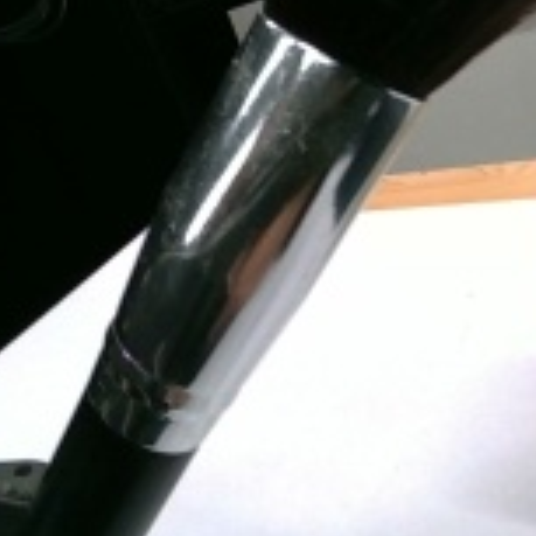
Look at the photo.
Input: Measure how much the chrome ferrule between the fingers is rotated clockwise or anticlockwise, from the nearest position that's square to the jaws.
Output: clockwise by 25 degrees
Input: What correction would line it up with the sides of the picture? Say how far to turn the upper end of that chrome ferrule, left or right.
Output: turn it left by 28 degrees
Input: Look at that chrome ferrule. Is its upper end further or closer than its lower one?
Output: closer
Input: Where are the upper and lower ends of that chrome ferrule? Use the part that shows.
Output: (337, 55) and (131, 441)
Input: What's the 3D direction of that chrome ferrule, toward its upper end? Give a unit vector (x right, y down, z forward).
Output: x=0.46, y=-0.83, z=-0.31
